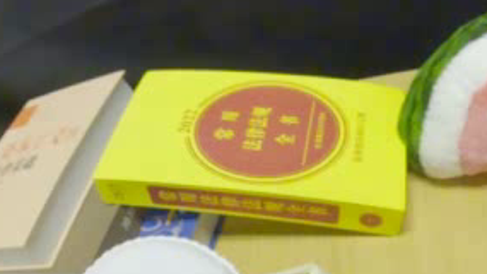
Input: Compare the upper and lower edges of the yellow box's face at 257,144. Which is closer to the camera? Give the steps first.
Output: Normal (right, down, forward): [-0.08, -0.71, -0.70]
Result: The lower edge.
